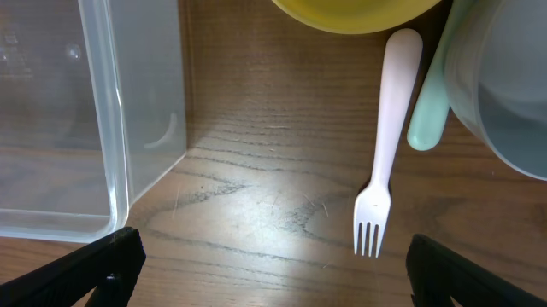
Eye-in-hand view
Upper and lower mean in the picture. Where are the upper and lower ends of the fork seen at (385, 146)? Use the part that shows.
(407, 29) and (364, 256)

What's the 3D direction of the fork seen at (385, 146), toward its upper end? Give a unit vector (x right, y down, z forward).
[0.05, -0.94, -0.33]

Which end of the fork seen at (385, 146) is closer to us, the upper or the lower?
upper

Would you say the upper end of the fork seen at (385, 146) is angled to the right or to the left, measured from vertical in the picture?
right

